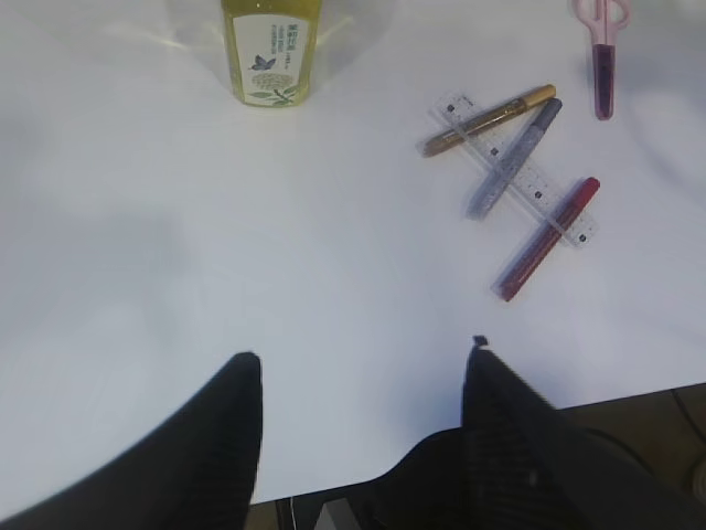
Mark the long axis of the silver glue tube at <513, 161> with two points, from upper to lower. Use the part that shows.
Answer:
<559, 99> and <471, 217>
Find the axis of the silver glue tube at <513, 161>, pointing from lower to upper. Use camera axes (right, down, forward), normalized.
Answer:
(0.60, -0.78, 0.15)
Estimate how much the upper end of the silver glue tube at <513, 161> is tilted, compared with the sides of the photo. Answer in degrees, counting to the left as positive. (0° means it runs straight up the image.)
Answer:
-37
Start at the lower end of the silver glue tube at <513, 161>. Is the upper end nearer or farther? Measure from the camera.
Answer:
farther
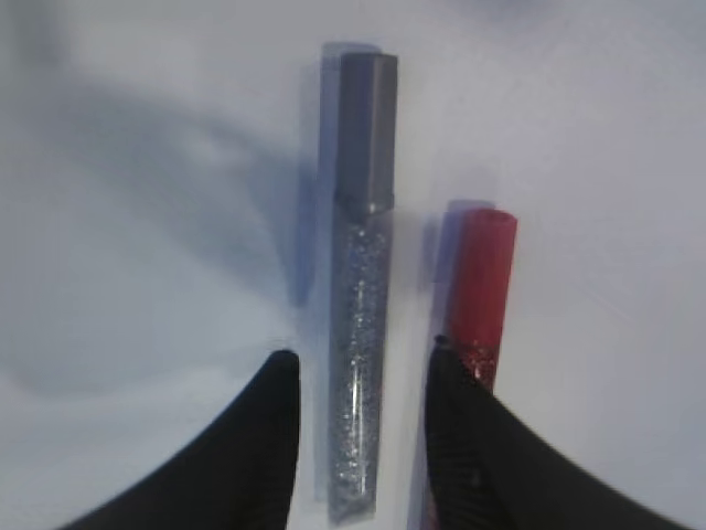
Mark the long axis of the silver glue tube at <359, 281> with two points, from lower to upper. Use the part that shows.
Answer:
<348, 524> and <370, 53>
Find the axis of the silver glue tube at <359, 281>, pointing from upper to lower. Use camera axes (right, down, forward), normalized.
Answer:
(-0.04, 0.93, 0.38)
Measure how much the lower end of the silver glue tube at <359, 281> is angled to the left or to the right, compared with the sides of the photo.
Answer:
3 deg left
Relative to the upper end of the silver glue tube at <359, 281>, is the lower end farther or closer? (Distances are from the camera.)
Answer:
farther
